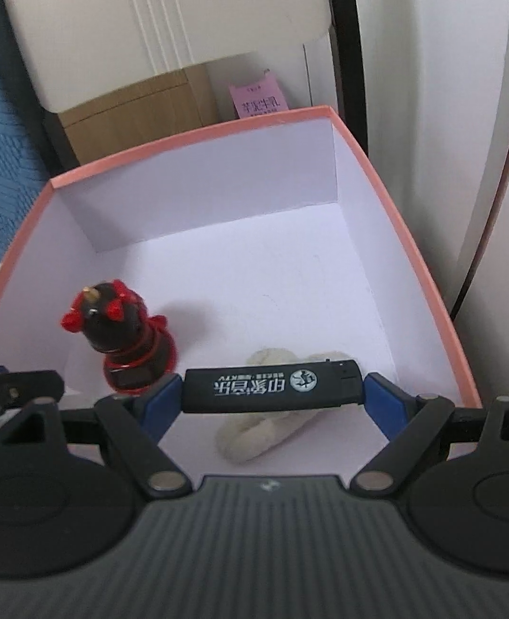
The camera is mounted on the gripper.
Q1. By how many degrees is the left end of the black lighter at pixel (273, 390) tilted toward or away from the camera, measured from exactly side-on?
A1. away by 1 degree

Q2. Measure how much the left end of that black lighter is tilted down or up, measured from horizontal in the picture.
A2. down by 4 degrees

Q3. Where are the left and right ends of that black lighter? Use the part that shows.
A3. (180, 394) and (365, 382)

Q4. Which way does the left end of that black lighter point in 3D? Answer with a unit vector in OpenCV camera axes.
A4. x=-1.00, y=0.07, z=0.05

